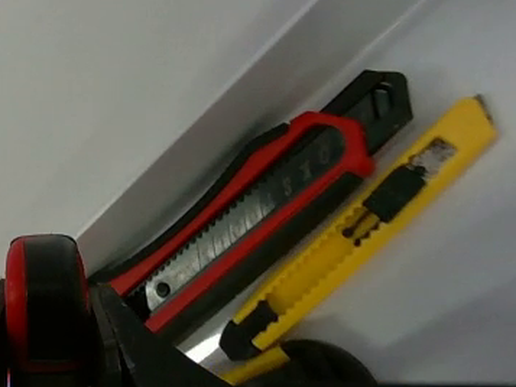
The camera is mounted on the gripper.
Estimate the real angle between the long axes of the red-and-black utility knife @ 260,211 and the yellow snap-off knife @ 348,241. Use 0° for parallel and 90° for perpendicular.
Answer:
5°
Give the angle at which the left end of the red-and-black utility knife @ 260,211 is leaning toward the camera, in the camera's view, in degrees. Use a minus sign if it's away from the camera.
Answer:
-17
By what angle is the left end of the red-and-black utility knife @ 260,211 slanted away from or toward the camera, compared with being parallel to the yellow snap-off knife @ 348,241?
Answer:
3° away
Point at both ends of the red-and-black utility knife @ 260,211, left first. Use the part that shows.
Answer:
134,324 and 406,79
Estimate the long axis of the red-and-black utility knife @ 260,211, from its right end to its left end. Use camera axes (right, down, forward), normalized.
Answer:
(-0.69, 0.68, 0.25)
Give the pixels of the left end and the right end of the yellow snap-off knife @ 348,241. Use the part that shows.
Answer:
226,353 and 493,108
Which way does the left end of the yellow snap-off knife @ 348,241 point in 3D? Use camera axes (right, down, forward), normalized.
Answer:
(-0.65, 0.73, 0.19)
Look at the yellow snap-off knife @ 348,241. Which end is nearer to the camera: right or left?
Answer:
right
